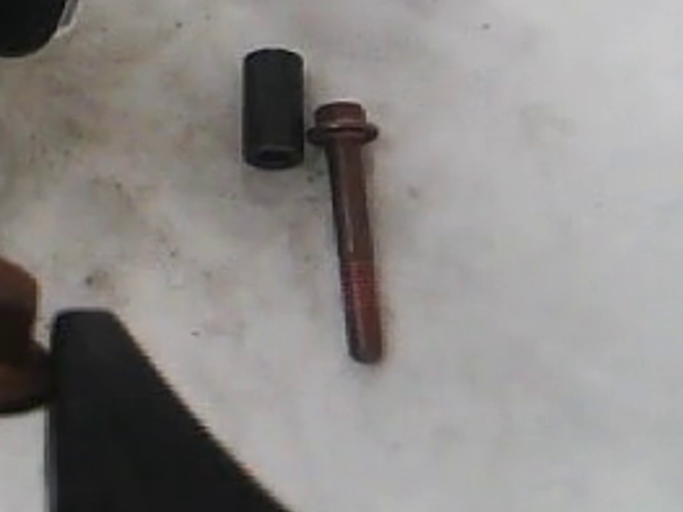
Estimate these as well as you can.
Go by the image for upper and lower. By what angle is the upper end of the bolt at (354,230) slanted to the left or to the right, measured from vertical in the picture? left by 6°
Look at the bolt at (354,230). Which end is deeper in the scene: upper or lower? upper
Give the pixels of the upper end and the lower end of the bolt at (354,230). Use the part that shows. (339,102) and (369,362)
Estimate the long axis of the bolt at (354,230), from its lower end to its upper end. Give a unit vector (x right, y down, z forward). (-0.07, -0.97, 0.23)
